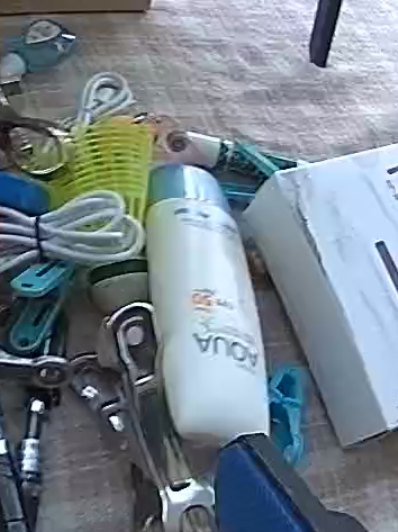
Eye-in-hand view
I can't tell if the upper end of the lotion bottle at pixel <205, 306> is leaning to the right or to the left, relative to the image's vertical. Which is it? To the left.
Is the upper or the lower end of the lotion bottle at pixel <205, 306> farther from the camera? The upper end.
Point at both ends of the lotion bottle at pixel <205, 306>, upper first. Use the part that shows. <178, 162> and <224, 451>
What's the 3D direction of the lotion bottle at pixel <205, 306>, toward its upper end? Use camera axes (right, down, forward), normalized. (-0.13, -0.71, 0.69)
